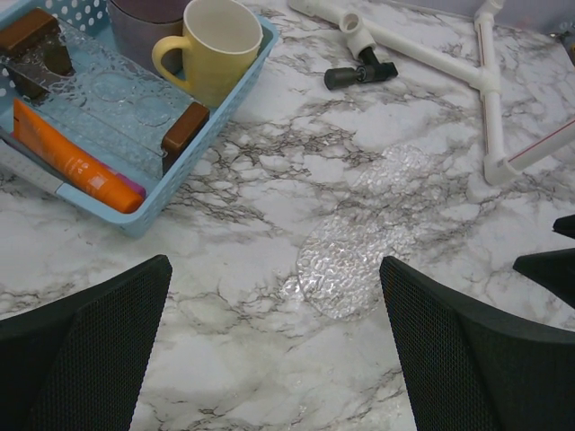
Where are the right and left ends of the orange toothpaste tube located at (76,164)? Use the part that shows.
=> (135,211) and (3,108)
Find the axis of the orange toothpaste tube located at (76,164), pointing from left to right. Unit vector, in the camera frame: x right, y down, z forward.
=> x=0.80, y=0.59, z=-0.12
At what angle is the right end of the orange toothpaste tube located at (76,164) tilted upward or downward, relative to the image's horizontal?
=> downward by 38 degrees
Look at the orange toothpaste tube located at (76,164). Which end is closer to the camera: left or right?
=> the right end
